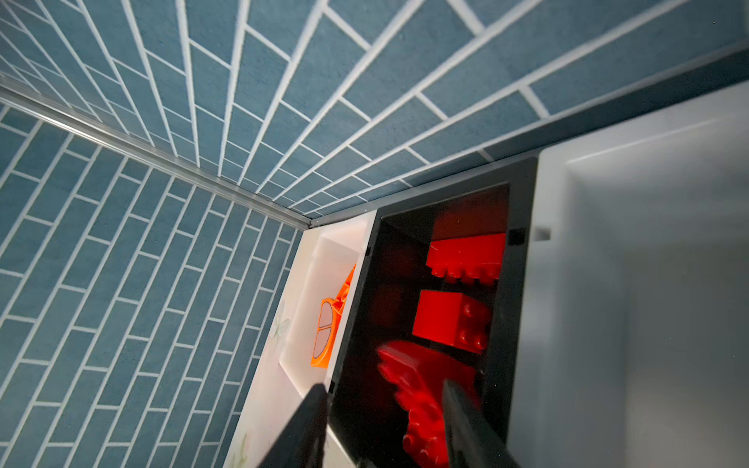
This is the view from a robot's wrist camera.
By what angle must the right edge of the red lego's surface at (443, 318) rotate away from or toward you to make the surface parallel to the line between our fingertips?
Turn it 49° away from me.

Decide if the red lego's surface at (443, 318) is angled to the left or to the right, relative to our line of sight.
Left.

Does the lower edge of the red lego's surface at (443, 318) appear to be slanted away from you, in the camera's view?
No.

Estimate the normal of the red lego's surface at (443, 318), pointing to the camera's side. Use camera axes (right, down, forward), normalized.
[-0.76, -0.42, -0.50]

